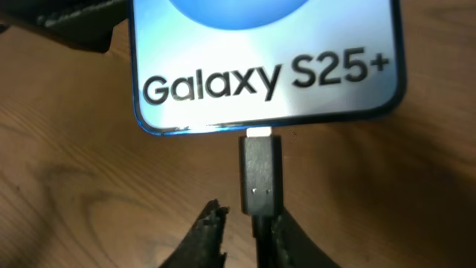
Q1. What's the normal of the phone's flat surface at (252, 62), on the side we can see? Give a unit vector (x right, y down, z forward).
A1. (-0.10, 0.01, -0.99)

